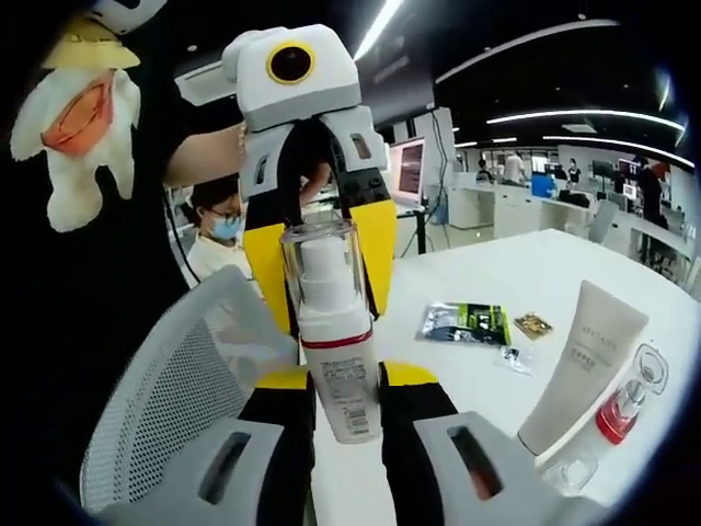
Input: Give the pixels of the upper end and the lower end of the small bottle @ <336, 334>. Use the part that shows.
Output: <316, 222> and <361, 442>
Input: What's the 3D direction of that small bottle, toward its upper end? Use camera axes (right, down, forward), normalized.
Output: [-0.16, -0.97, -0.19]
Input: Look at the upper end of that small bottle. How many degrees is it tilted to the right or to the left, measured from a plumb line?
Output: to the left by 1°
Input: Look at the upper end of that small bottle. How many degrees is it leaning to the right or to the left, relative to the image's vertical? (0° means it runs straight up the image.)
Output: to the left by 12°
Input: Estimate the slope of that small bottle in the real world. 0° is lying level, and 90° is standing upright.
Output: 80°
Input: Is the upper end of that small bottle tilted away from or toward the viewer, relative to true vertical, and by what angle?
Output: away from the viewer by 10°
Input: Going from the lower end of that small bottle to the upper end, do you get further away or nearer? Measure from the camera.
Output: nearer
